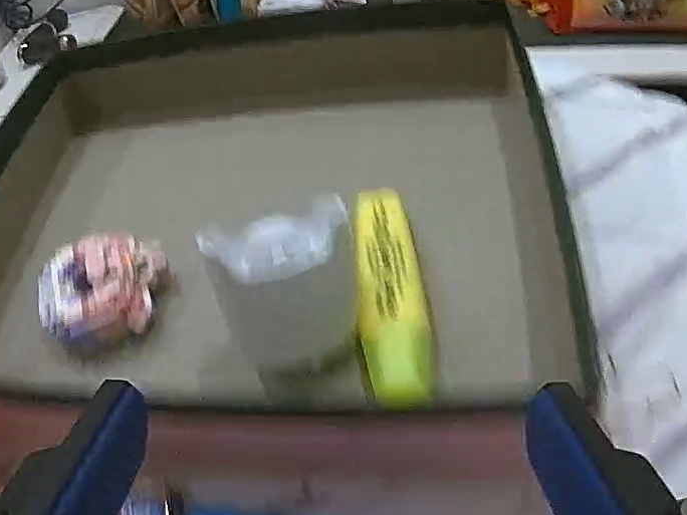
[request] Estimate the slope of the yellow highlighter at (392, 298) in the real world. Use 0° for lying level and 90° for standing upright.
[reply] 2 deg
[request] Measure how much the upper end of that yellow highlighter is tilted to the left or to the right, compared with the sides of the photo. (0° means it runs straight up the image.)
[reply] 6 deg to the left
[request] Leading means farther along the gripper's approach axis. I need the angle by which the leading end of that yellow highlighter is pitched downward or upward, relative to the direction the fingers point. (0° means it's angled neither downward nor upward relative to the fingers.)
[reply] 31 deg upward
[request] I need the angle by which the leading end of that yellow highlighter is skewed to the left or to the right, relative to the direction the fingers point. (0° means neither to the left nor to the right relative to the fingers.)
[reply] 1 deg to the left
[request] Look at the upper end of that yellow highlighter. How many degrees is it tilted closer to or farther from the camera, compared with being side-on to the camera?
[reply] 40 deg farther from the camera
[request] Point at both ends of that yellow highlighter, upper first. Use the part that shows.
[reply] (380, 189) and (402, 406)
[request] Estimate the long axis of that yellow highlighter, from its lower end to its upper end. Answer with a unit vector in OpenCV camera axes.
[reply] (-0.03, -0.74, 0.67)
